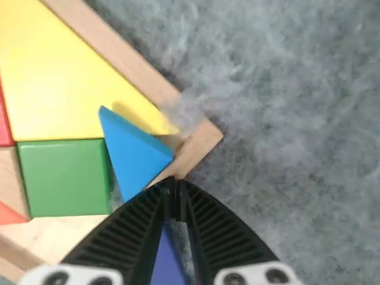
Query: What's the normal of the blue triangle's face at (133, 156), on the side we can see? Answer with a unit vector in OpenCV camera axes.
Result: x=0.05, y=0.47, z=-0.88
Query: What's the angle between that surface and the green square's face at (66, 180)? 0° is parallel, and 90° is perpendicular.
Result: 12°.
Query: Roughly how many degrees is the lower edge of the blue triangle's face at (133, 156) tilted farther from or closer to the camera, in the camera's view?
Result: 31° farther from the camera.
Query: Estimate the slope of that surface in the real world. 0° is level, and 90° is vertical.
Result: 11°.
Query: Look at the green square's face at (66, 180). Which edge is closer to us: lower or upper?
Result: The upper edge.
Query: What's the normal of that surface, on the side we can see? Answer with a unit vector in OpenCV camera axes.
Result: x=0.07, y=0.27, z=-0.96
